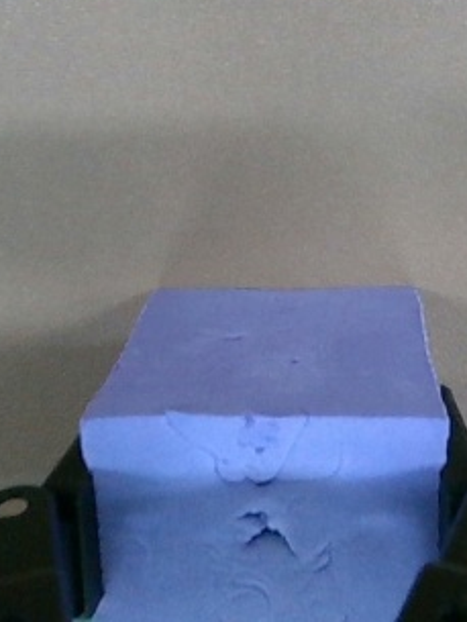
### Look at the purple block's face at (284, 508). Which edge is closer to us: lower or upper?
Upper.

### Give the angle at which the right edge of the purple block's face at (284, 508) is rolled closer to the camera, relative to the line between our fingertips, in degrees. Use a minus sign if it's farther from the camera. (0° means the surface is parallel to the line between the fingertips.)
0

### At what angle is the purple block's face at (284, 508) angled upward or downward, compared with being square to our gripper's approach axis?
Down by 2 degrees.

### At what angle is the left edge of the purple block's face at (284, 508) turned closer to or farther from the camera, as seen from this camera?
Farther by 3 degrees.

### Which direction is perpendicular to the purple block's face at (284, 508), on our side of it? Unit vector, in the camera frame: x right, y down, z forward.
(-0.11, 0.36, -0.93)

